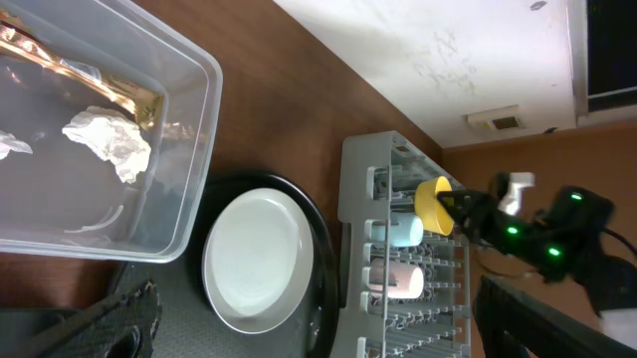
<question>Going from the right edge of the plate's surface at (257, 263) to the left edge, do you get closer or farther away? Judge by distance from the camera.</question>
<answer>closer</answer>
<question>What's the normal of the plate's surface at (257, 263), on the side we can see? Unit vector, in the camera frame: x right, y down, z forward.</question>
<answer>[0.77, -0.08, -0.63]</answer>
